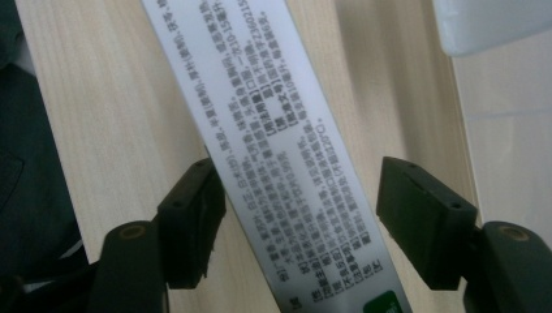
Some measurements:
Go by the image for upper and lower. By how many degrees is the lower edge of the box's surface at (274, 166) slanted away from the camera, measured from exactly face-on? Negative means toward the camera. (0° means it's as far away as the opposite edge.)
7
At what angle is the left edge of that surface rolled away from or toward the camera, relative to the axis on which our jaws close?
3 deg toward
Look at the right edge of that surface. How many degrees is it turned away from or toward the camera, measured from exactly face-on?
3 deg away
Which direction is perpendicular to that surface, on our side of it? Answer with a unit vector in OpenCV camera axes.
(0.06, 0.08, -1.00)
